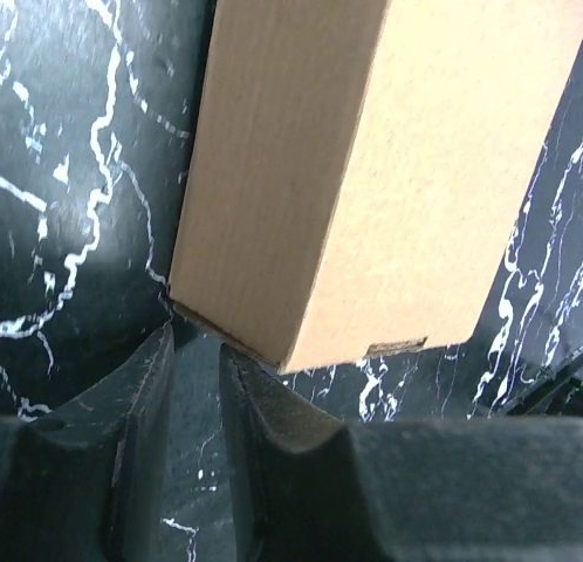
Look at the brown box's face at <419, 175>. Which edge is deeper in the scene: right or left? Right
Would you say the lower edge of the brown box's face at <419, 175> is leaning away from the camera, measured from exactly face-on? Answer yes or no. Yes
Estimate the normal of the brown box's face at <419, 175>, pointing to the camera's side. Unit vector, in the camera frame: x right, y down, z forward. (0.66, 0.35, -0.66)
